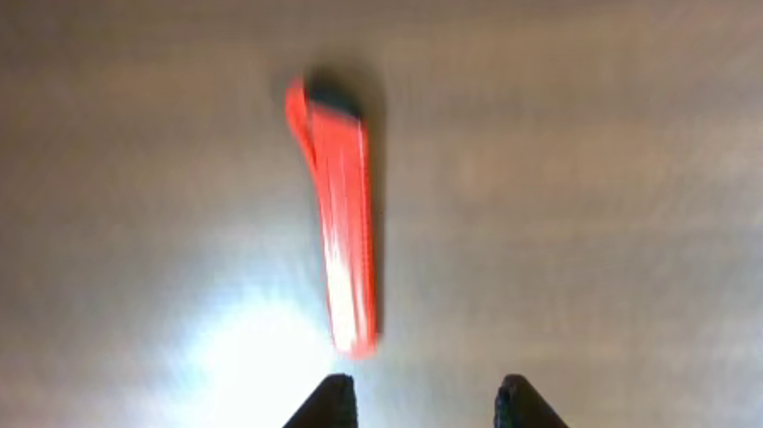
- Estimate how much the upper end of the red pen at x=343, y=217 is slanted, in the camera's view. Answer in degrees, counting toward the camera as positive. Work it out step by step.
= Ends: upper x=326, y=78; lower x=361, y=357
Axis, lower to upper (right, down, forward): x=-0.08, y=-0.90, z=-0.44
Result: 27
